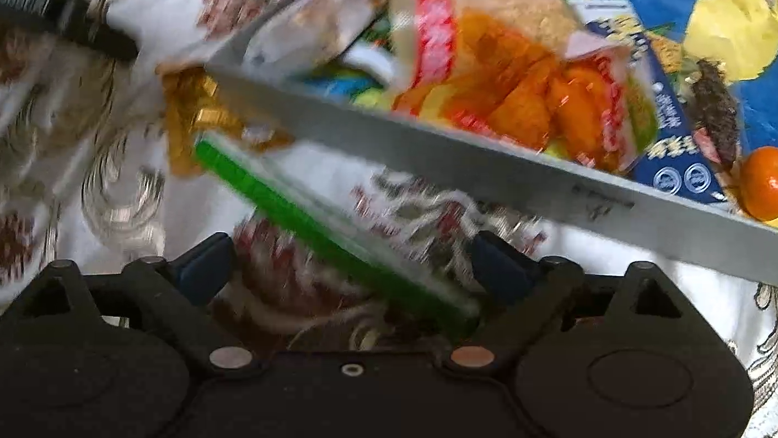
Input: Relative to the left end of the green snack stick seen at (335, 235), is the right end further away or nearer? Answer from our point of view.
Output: nearer
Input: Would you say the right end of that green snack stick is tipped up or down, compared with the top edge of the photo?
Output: down
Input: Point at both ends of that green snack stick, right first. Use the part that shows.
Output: (478, 323) and (197, 138)
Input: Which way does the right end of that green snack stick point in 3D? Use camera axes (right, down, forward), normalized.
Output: [0.84, 0.52, -0.17]
